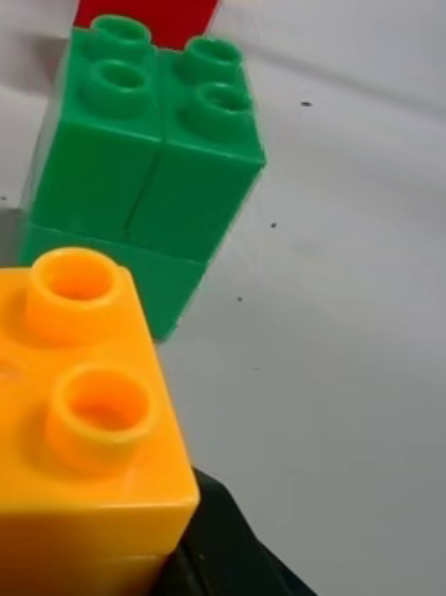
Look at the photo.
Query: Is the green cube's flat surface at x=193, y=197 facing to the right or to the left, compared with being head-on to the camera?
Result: Right.
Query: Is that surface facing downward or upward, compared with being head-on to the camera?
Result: Down.
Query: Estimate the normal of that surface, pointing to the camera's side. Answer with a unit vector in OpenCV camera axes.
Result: x=0.17, y=0.56, z=-0.81
